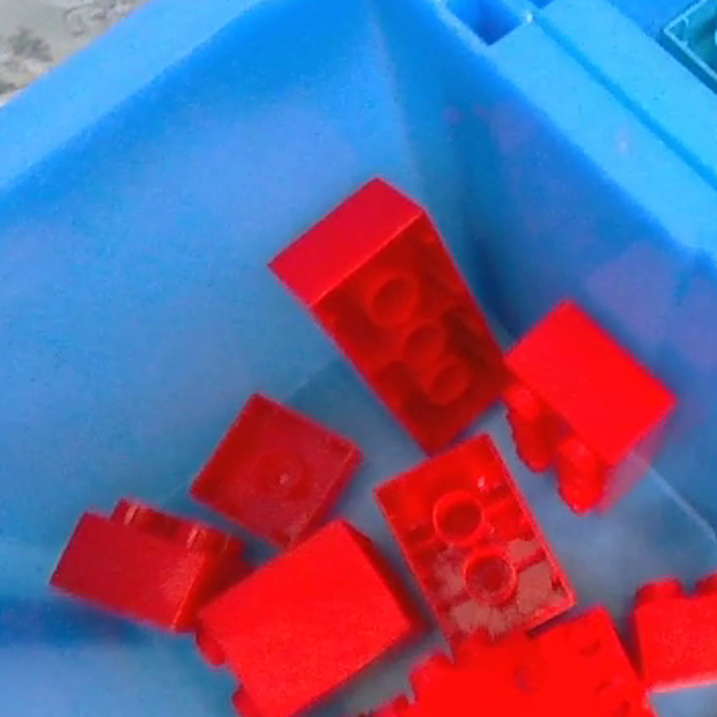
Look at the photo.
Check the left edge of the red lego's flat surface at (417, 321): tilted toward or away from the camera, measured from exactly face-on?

Toward the camera.

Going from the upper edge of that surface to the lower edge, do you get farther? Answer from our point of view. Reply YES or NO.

YES

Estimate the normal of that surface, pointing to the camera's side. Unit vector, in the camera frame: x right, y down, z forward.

x=0.46, y=0.54, z=-0.70

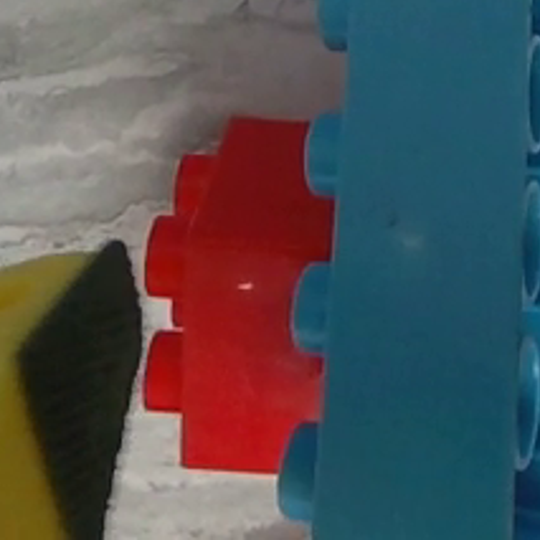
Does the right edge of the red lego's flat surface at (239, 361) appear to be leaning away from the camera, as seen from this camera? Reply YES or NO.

NO

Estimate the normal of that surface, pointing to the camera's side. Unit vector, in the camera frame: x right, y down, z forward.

x=-0.19, y=0.53, z=-0.82

